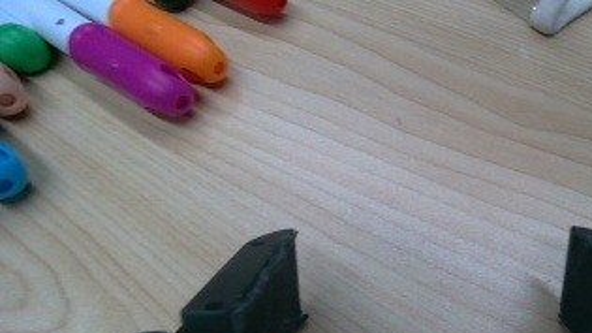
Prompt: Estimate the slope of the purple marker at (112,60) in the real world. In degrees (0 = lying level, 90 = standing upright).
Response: 0°

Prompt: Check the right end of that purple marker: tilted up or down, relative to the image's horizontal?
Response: Down

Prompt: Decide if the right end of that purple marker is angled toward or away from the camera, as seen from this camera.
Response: Toward the camera

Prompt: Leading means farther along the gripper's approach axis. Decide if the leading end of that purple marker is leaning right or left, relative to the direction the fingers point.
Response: Left

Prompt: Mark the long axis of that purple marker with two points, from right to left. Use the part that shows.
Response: (193,104) and (1,0)

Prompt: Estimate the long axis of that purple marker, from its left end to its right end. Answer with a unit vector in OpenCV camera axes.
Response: (0.75, 0.41, -0.52)

